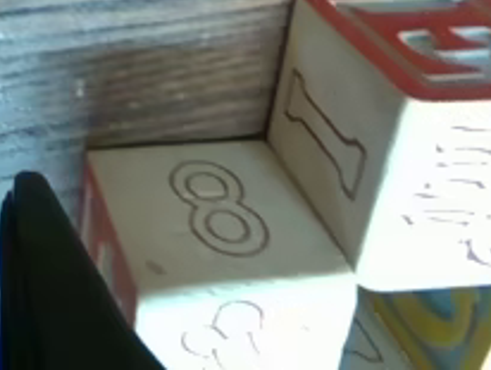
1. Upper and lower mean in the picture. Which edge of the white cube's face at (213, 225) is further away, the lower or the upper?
Upper
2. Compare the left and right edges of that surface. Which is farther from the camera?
Right
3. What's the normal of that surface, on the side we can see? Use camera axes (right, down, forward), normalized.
[0.14, -0.77, -0.62]
